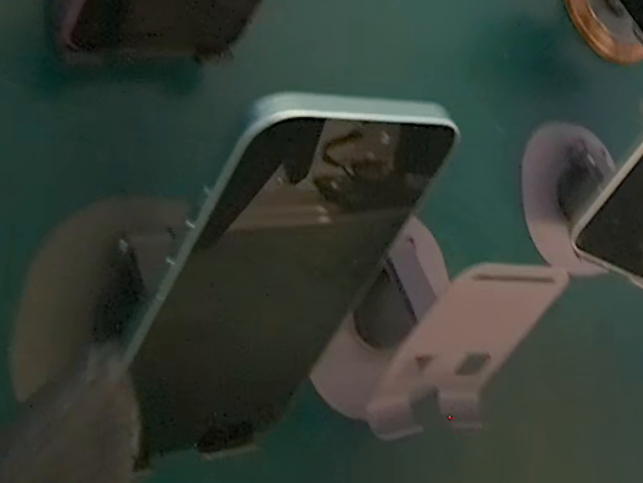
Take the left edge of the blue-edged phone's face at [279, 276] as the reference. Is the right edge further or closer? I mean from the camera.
further
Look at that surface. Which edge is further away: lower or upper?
lower
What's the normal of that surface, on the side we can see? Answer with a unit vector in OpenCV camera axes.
(0.31, 0.78, -0.54)
